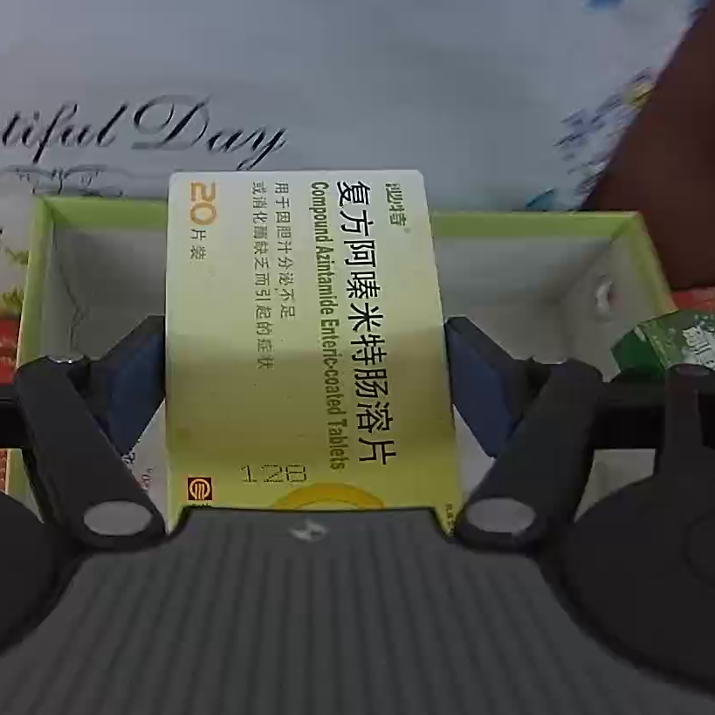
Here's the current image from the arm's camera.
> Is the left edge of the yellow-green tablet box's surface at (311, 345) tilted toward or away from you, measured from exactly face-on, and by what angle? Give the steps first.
Normal (right, down, forward): [0.14, -0.19, -0.97]
Result: toward me by 4°
